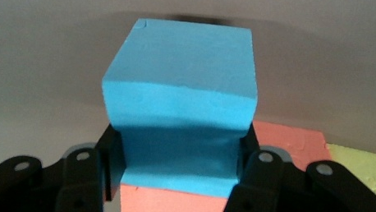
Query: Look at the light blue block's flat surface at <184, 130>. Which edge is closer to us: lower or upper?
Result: Upper.
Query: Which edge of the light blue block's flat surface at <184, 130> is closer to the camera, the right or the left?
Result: Right.
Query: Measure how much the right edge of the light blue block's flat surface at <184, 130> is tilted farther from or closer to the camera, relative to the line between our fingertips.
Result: Closer by 6°.
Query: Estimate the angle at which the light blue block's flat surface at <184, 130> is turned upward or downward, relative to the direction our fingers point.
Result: Down by 20°.
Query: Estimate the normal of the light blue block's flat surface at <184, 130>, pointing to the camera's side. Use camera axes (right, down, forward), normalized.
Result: x=-0.13, y=0.64, z=-0.76
